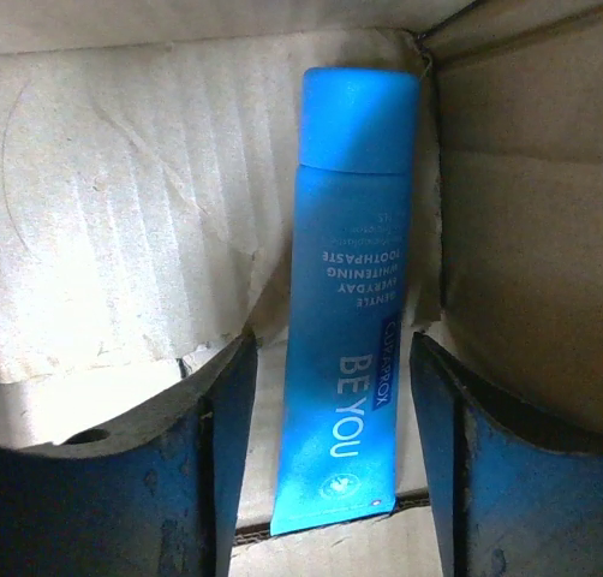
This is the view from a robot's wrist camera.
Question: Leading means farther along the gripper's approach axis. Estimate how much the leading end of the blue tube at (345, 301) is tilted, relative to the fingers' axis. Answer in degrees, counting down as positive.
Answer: -56

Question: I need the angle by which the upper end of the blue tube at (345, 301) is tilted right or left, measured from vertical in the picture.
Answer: 5° right

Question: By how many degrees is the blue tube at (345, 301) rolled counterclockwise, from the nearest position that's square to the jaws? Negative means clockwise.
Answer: -6

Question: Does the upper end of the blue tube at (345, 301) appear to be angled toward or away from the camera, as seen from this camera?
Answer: toward the camera

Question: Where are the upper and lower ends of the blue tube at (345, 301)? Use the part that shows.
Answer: (364, 69) and (326, 539)

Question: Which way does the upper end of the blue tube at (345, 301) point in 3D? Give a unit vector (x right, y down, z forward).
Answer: [0.05, -0.96, -0.29]

